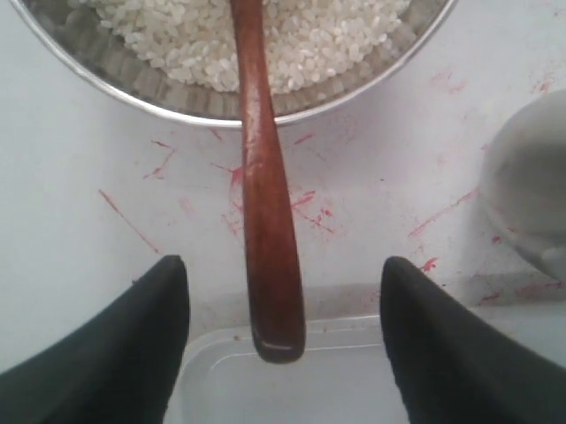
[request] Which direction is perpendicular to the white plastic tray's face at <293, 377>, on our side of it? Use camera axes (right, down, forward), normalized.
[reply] (0.03, 0.18, -0.98)
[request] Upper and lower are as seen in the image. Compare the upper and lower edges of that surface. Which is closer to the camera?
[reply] upper
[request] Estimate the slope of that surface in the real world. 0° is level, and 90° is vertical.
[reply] 1 degree
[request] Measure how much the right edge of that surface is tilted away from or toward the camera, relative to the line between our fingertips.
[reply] 1 degree away
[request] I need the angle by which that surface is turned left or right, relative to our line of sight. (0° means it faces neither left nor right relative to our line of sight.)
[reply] 4 degrees right
